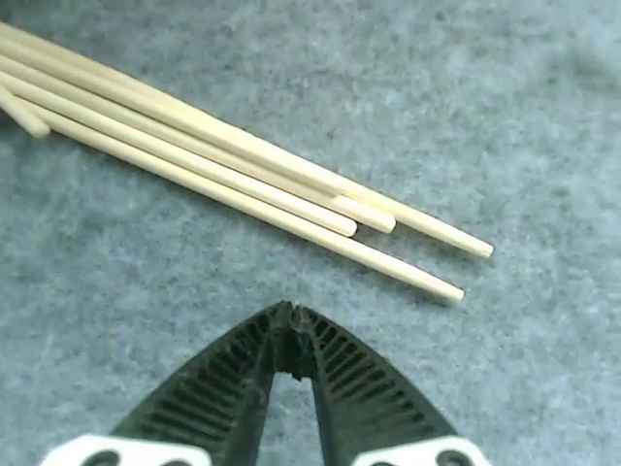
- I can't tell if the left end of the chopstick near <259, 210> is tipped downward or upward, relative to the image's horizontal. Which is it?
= Up
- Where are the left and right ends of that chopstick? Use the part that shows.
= <20, 106> and <461, 298>
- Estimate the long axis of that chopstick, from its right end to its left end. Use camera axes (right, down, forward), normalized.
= (-0.91, -0.40, 0.07)
